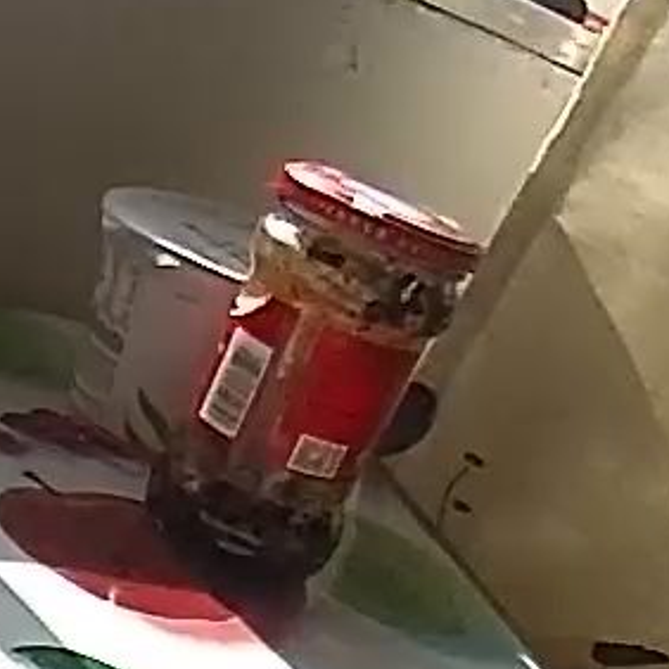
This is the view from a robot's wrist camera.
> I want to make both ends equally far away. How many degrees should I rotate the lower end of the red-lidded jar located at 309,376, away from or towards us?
turn it 15° towards us
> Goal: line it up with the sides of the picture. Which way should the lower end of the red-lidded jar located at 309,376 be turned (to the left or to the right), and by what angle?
turn it 25° to the right
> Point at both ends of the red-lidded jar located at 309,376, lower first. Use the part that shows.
223,564 and 396,192
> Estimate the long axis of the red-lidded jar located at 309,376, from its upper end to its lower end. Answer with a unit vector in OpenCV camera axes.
x=-0.40, y=0.89, z=0.22
